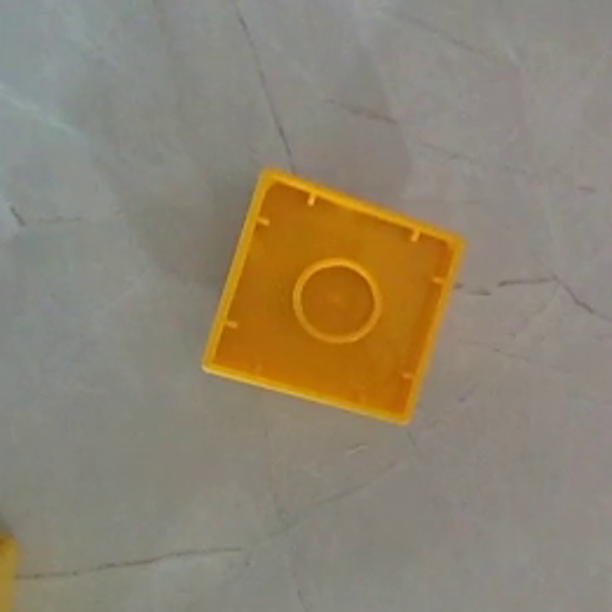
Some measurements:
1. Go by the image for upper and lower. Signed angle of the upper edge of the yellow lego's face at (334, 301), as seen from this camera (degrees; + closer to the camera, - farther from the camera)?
2
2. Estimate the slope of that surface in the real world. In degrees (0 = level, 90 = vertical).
0 degrees
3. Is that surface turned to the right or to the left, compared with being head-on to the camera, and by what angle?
to the right by 3 degrees
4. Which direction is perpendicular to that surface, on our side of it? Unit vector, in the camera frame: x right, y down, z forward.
[0.03, 0.04, -1.00]
